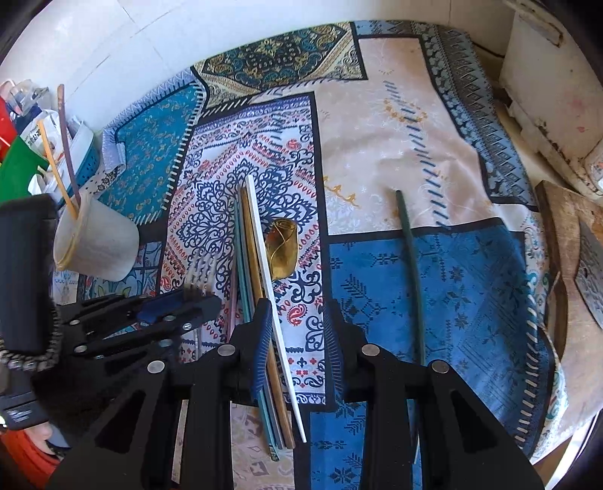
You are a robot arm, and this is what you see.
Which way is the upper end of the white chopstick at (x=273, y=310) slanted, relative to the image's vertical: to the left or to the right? Left
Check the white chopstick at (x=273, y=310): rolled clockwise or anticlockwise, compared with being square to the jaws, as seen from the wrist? Anticlockwise
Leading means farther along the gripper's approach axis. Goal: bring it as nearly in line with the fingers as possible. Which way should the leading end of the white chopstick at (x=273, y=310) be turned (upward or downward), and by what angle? Turn it 60 degrees down
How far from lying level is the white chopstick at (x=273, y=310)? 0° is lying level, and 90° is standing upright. 5 degrees
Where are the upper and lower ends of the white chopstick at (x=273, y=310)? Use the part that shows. (x=248, y=175) and (x=305, y=442)
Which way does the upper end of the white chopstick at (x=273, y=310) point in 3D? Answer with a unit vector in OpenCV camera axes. x=-0.22, y=-0.94, z=0.26
